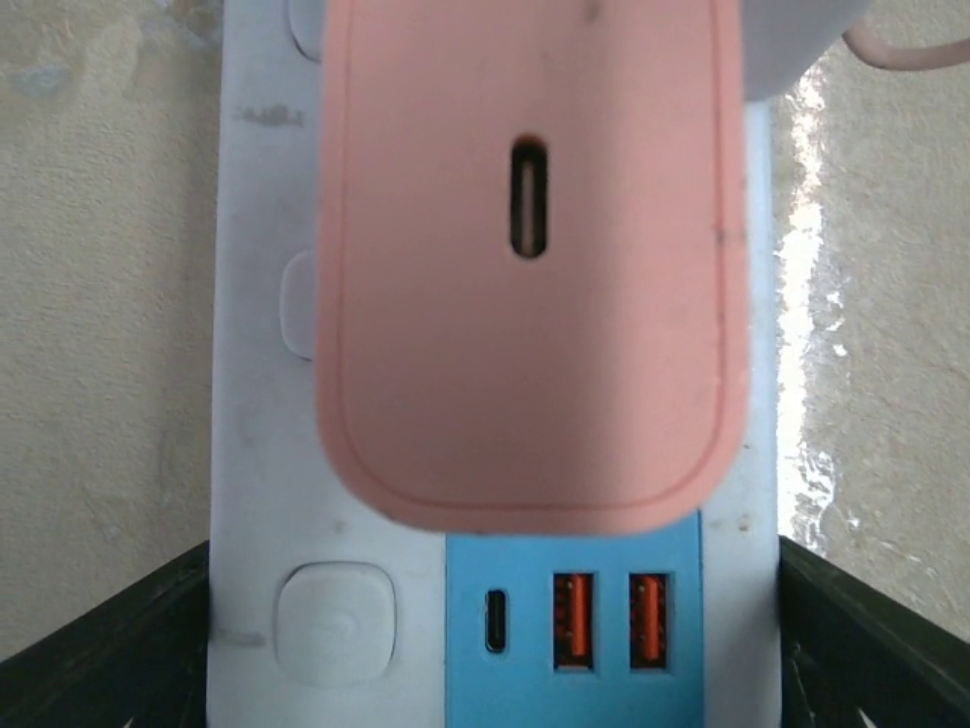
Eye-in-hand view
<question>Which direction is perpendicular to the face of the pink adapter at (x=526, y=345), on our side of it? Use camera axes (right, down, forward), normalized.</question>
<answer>(-0.02, -0.04, -1.00)</answer>
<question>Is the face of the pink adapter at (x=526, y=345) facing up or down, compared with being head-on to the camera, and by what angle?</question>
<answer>up by 4 degrees</answer>
